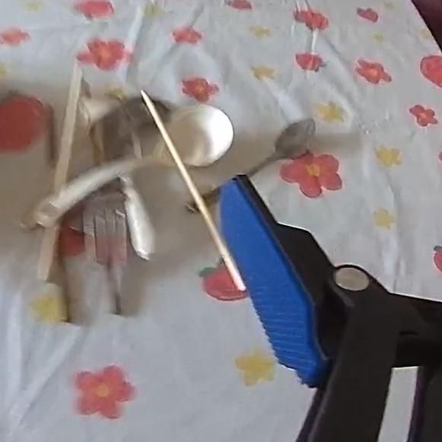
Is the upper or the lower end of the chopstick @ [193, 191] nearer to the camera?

the lower end

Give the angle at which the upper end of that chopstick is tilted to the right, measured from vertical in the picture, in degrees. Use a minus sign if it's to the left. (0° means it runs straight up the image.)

-27

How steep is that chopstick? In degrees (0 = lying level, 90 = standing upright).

2 degrees

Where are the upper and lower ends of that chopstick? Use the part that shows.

[142, 90] and [243, 291]

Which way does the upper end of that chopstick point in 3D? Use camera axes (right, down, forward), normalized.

(-0.42, -0.80, 0.43)

